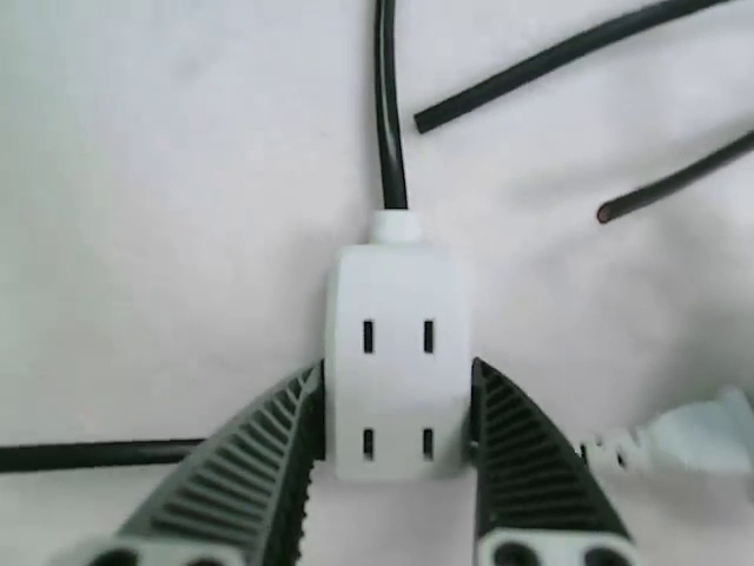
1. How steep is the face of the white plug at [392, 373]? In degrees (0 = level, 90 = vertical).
8 degrees
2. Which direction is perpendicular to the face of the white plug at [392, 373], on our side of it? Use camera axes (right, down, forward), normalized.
(-0.01, 0.00, -1.00)
